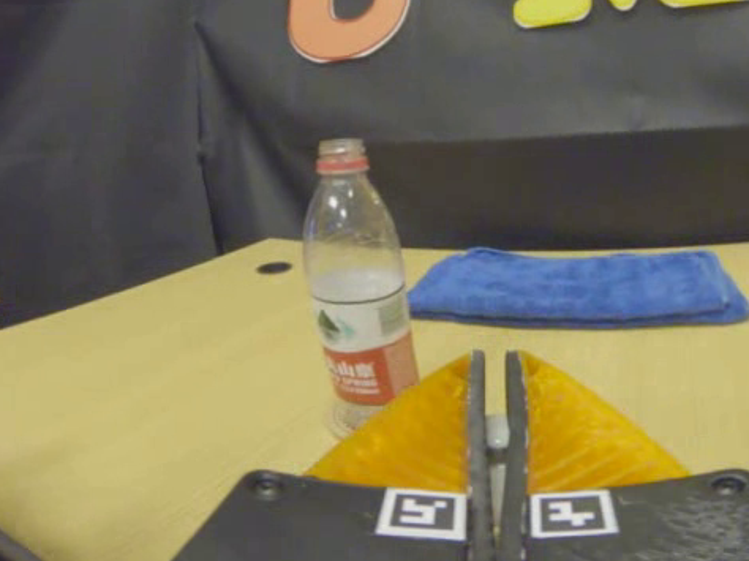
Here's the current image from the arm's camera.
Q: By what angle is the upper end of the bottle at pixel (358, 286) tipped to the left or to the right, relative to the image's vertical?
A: left by 9 degrees
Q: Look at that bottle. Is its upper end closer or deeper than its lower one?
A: closer
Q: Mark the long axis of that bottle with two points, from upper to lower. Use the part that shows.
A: (340, 139) and (388, 431)
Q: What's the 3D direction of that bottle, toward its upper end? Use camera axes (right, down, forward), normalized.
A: (-0.12, -0.96, -0.26)
